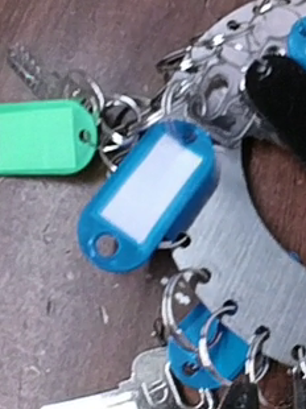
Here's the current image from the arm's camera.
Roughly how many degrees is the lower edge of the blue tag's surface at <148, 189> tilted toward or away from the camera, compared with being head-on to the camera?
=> Toward by 16 degrees
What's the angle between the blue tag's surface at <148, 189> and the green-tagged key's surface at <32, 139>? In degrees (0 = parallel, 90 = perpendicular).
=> 25 degrees
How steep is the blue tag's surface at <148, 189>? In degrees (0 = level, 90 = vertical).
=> 4 degrees
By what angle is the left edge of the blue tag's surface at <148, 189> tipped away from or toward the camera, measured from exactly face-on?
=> Away by 4 degrees
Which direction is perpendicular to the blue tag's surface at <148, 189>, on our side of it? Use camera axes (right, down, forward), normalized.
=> (-0.05, -0.24, -0.97)
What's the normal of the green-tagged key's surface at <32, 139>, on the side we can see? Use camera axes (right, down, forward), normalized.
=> (-0.18, 0.17, -0.97)
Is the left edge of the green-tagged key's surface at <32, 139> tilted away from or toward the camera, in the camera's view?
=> Away
